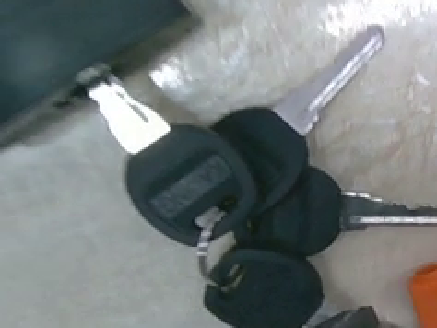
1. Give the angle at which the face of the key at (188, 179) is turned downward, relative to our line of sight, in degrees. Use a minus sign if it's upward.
8
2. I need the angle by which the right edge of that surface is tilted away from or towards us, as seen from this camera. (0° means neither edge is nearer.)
11 degrees towards
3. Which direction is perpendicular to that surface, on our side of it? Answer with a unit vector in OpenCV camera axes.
[-0.16, 0.11, -0.98]
